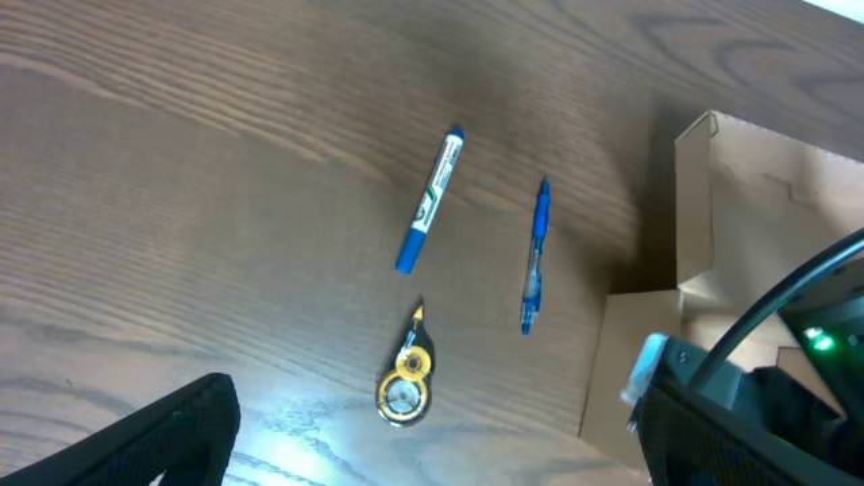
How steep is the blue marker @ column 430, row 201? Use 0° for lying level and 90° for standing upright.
1°.
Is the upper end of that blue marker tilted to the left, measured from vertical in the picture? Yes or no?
No.
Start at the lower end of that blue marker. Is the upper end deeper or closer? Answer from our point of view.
Deeper.
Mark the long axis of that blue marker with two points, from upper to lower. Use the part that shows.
column 459, row 128 and column 402, row 271
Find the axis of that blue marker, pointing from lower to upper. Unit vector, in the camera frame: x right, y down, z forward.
[0.36, -0.92, 0.16]
